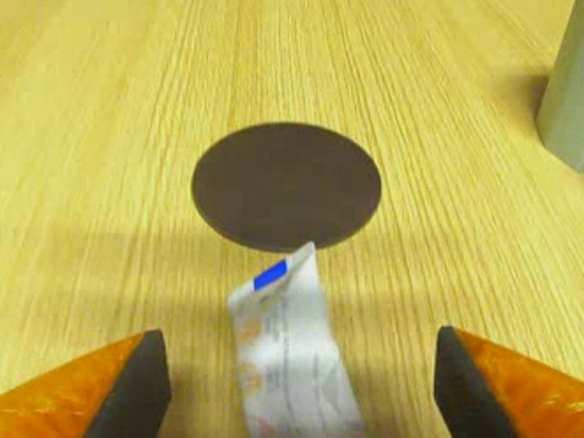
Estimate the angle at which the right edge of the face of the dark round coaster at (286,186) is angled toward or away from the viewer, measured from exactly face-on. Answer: away from the viewer by 2°
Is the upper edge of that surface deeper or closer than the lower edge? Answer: deeper
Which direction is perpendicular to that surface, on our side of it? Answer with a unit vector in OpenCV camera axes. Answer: x=0.03, y=-0.63, z=-0.78
